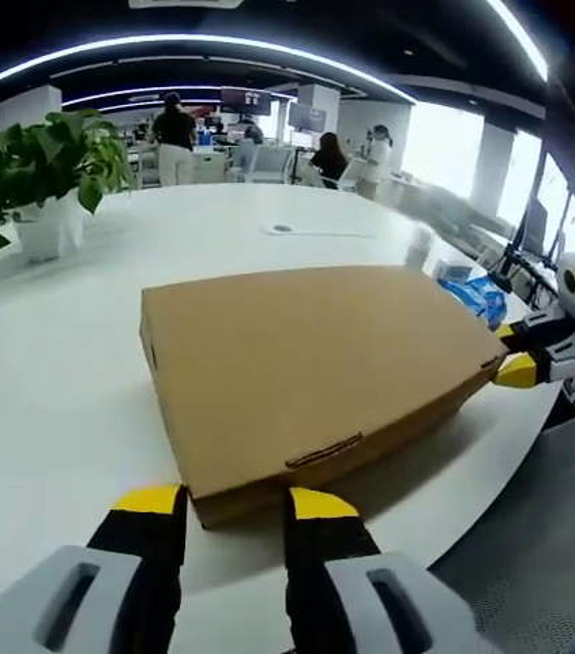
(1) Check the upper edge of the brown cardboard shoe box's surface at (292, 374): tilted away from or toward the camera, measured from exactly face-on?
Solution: away
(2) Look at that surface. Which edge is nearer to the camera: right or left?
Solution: left
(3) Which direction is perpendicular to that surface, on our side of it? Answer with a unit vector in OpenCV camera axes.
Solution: x=0.17, y=-0.77, z=-0.62
